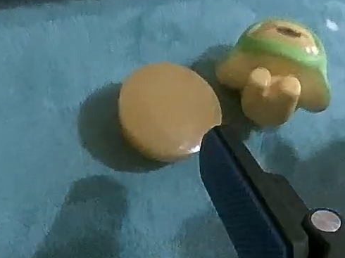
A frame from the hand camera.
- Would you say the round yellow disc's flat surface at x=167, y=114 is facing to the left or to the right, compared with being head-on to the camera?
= to the right
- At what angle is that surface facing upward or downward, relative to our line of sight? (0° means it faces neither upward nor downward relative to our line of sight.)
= 29° upward
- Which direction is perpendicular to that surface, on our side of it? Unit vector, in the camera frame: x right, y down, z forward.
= [0.32, -0.43, -0.84]
